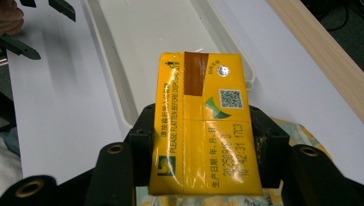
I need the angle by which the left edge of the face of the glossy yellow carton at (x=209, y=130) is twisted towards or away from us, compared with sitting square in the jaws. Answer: 0 deg.
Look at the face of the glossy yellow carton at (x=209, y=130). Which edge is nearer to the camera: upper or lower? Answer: The lower edge.
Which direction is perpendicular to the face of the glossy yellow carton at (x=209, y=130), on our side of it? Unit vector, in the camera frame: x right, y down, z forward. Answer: [0.00, -0.41, -0.91]
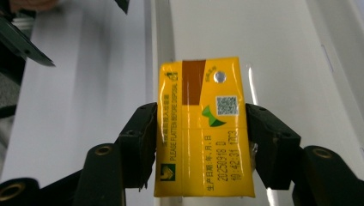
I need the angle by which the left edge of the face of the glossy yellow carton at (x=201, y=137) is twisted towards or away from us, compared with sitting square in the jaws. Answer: 5 deg away from us.
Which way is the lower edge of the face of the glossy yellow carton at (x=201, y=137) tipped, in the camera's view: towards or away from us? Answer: Towards us.
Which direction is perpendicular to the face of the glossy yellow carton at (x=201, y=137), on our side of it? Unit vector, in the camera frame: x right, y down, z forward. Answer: [-0.08, -0.32, -0.94]
